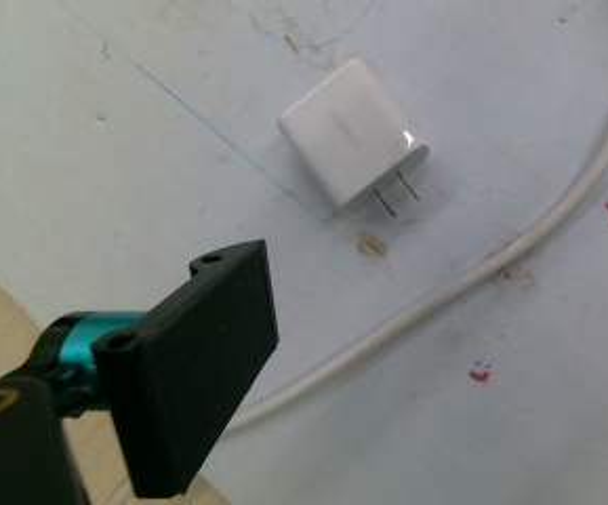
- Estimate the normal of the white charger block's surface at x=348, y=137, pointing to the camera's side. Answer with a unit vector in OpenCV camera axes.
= x=-0.35, y=-0.03, z=-0.93
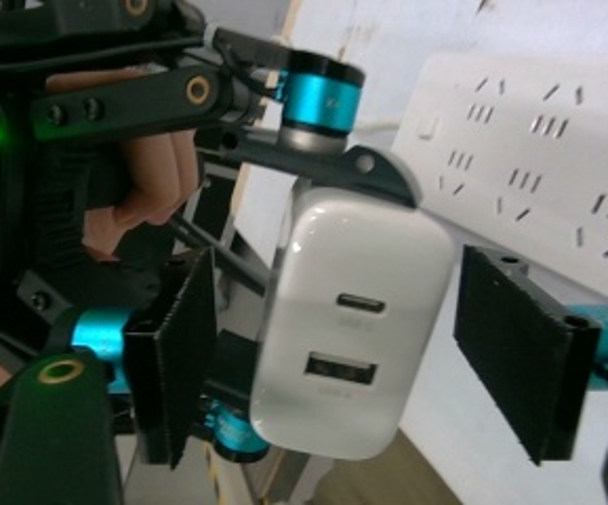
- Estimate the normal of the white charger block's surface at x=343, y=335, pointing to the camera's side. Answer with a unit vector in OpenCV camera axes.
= x=-0.05, y=0.28, z=-0.96
